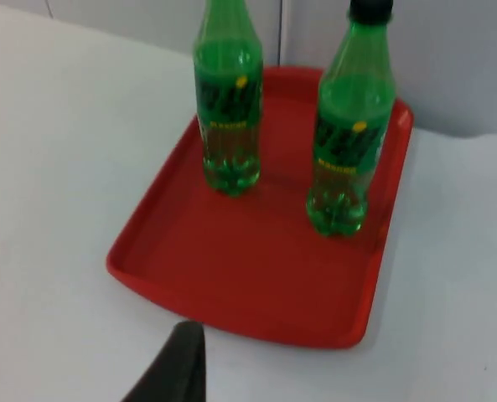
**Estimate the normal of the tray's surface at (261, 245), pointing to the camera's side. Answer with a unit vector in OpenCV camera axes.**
[-0.01, -0.67, -0.74]

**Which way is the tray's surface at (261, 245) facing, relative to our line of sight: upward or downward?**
up

